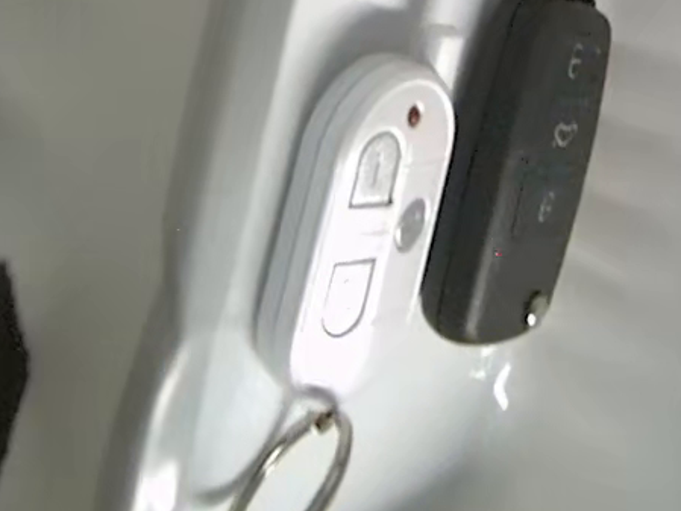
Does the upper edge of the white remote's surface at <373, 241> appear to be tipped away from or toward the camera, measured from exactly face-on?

toward the camera

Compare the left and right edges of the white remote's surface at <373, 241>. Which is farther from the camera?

the right edge

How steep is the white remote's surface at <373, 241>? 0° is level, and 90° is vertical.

4°

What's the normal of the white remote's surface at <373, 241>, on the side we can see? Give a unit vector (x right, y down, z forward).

[0.67, 0.45, -0.59]

